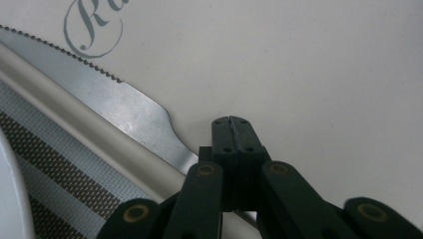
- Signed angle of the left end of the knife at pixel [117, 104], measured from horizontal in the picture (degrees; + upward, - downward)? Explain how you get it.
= Ends: left [2, 23]; right [196, 160]
Result: 35
